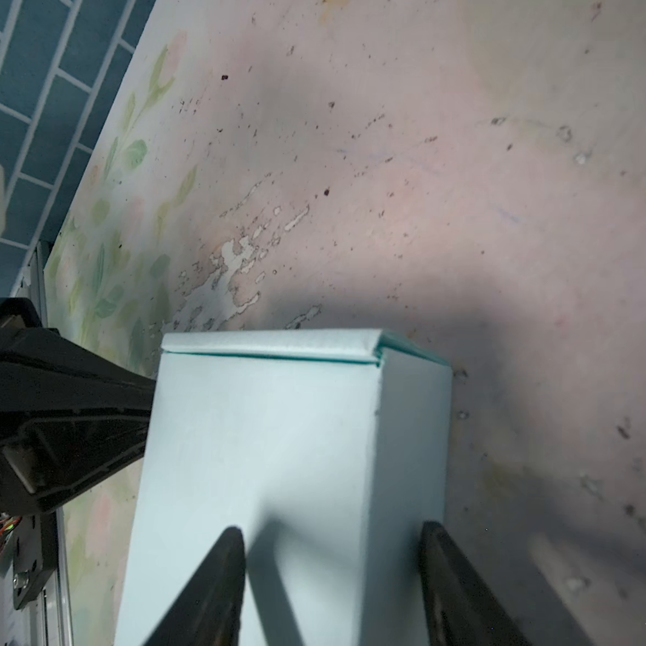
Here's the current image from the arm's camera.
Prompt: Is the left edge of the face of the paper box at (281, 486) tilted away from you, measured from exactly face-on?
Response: Yes

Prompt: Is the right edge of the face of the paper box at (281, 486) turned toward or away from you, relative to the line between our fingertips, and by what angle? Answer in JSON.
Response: {"direction": "toward", "degrees": 39}

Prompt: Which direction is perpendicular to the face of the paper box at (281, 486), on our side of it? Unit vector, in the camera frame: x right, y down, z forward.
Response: (-0.63, -0.22, -0.74)

